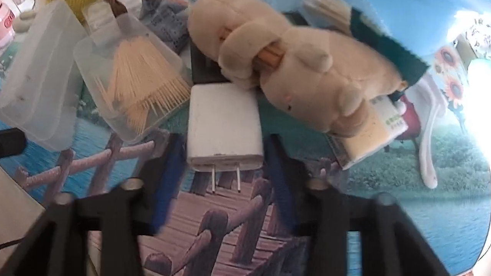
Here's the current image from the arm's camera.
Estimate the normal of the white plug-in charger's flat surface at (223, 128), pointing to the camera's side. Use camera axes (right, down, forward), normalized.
x=0.04, y=-0.39, z=-0.92
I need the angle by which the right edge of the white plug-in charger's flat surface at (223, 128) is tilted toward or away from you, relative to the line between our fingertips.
3 degrees toward
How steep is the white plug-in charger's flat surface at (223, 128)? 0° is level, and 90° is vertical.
1 degree
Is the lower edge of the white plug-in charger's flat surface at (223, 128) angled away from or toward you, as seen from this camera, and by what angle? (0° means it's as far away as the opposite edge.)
26 degrees toward
